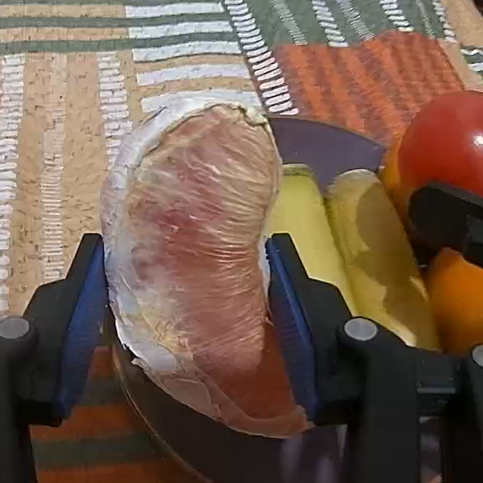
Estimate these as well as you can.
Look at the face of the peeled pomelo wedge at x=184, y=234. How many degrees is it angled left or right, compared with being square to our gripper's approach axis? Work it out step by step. Normal (right, down, forward): [-0.03, 0.36, -0.93]
Fingers: [-0.12, -0.49, 0.86]
Result: Left by 9 degrees
